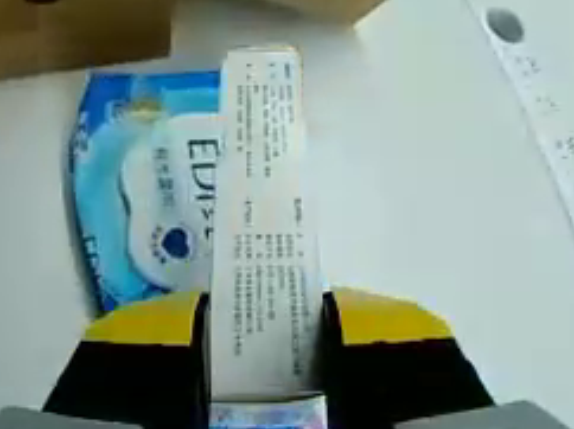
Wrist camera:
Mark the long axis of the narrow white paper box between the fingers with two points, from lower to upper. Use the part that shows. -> (265, 402) and (259, 48)
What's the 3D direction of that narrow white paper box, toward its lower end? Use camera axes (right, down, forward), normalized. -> (0.04, 0.89, -0.45)
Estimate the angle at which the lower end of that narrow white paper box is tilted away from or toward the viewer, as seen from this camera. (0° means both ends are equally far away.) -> 29 degrees toward the viewer
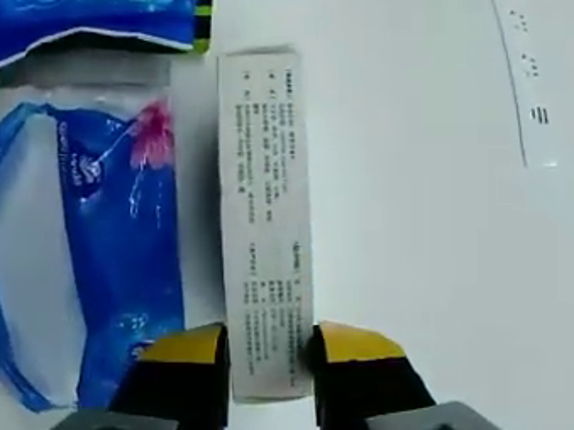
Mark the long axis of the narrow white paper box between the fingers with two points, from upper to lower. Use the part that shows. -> (257, 48) and (272, 401)
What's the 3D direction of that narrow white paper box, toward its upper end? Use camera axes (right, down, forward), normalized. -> (-0.04, -1.00, -0.04)
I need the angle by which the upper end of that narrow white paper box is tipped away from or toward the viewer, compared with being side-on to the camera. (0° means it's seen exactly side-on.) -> 5 degrees toward the viewer
